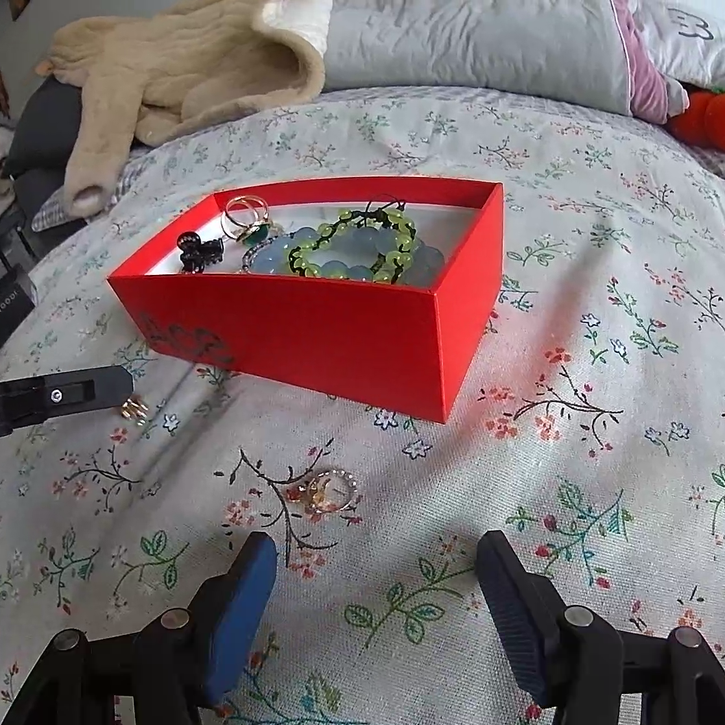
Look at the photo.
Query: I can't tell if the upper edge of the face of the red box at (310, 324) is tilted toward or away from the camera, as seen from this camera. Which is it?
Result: Toward the camera.
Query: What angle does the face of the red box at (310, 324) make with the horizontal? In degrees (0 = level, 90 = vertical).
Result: 89°.
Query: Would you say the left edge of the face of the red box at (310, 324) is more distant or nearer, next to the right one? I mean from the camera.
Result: More distant.
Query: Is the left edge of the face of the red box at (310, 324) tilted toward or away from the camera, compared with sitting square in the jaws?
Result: Away from the camera.
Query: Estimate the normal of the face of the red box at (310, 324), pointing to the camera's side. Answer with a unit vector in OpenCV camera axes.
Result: [-0.43, 0.69, -0.59]
